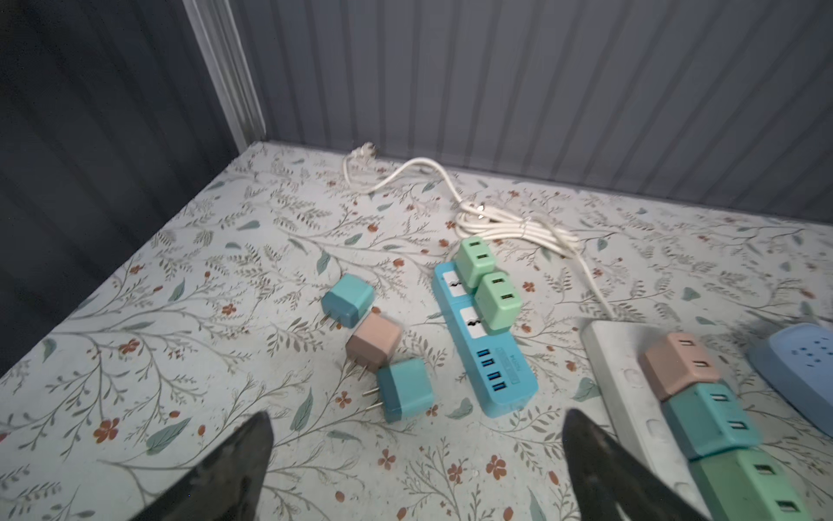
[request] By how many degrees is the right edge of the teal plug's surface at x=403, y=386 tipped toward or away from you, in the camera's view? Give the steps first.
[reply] Normal (right, down, forward): (0.10, -0.68, -0.73)
Result: 4° away from me.
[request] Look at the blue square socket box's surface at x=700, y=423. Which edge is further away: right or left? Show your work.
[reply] Normal (right, down, forward): (-1.00, -0.08, -0.05)
Result: The left edge.
